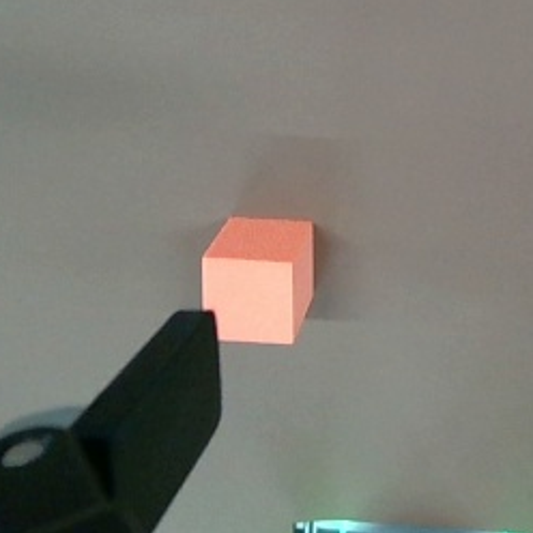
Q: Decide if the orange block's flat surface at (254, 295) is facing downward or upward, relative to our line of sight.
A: Down
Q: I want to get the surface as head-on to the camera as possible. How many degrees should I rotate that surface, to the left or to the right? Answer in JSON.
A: {"turn": "right", "degrees": 16}
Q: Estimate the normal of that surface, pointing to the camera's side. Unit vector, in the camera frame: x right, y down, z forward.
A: [-0.23, 0.46, -0.86]
